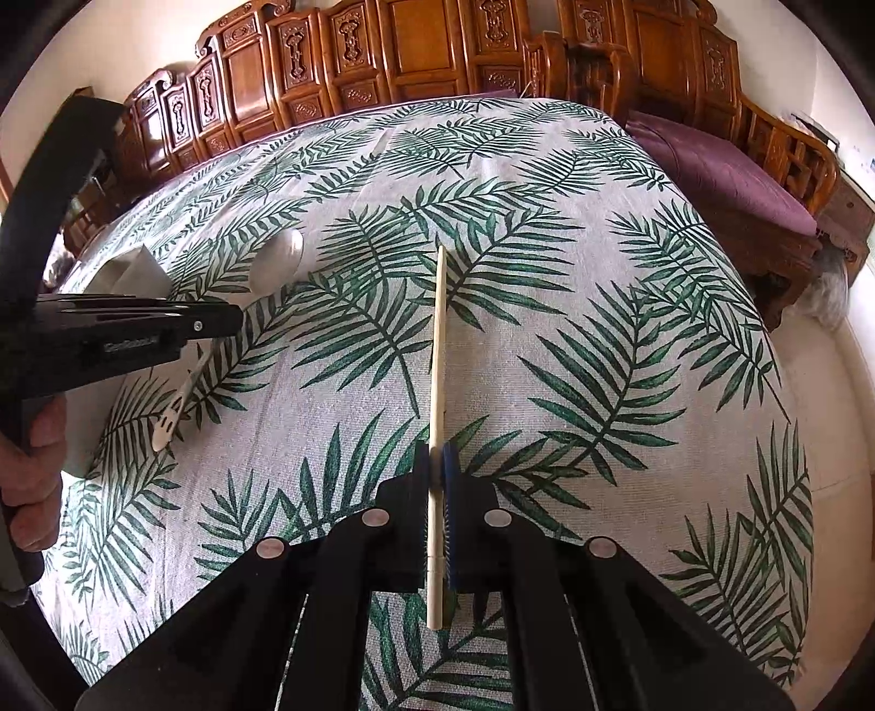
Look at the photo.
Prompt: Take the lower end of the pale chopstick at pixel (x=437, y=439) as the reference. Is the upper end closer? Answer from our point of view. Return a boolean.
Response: false

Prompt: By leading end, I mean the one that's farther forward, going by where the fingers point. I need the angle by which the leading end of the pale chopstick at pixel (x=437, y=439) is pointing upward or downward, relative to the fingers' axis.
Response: up by 45°

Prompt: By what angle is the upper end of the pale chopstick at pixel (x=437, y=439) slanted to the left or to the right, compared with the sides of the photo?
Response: right by 1°

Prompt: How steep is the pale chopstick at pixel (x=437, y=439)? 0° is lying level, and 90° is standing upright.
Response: 2°

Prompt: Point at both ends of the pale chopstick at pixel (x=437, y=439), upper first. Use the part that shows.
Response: (x=440, y=246) and (x=433, y=629)

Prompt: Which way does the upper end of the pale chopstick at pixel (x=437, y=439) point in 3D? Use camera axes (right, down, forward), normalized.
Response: x=0.02, y=-0.85, z=0.53

